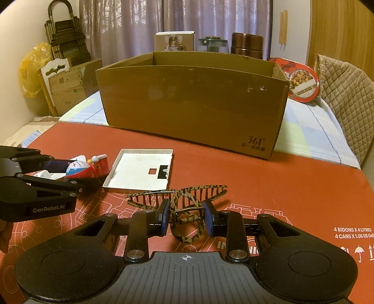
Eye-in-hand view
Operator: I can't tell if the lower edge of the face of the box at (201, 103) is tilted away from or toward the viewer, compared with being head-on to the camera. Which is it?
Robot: Away.
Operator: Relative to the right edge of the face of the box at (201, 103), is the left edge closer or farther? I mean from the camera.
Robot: Farther.
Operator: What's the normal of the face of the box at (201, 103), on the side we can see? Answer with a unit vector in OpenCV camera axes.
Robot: [-0.38, 0.61, -0.70]
